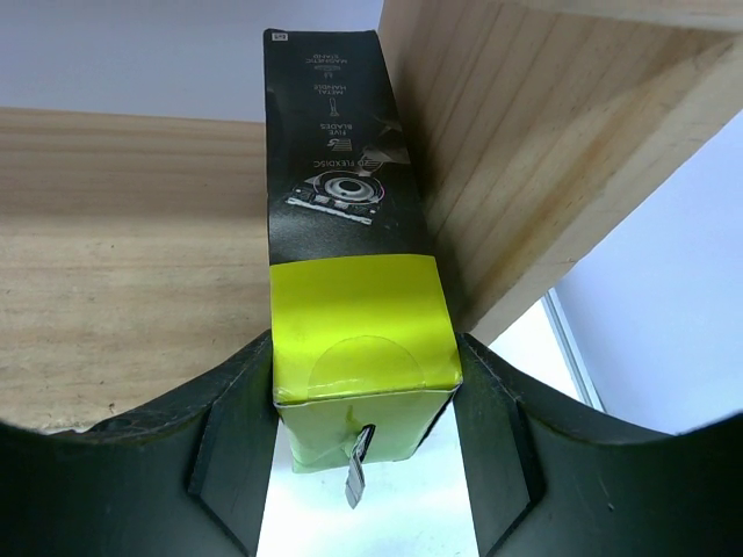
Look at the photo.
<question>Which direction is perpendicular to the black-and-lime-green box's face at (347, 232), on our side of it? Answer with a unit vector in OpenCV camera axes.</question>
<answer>[0.09, -0.52, -0.85]</answer>
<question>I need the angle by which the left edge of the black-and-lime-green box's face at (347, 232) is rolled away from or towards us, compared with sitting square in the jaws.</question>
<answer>5 degrees towards us.</answer>
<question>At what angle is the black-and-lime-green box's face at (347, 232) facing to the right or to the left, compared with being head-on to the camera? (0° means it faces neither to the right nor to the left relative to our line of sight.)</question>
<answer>4 degrees to the right.</answer>
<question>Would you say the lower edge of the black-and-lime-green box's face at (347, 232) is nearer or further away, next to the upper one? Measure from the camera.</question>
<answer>Nearer.</answer>
